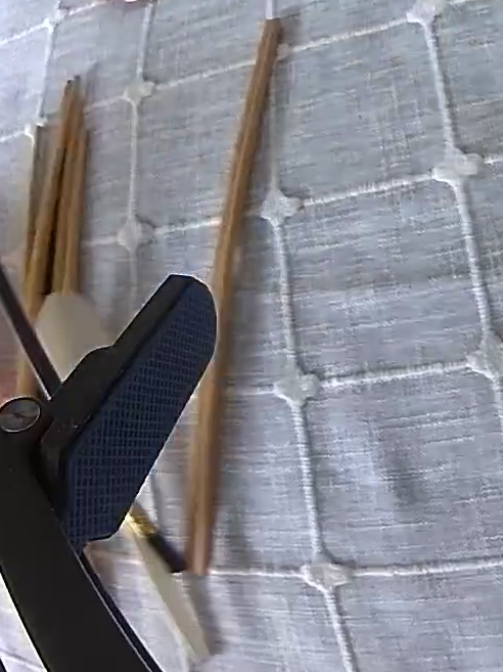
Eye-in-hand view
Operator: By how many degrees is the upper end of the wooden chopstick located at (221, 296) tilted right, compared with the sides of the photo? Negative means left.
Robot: 7
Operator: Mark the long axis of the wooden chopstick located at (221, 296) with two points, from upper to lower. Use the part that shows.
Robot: (274, 18) and (201, 574)
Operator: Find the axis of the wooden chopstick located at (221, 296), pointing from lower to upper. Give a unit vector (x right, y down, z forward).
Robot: (0.14, -0.99, 0.03)
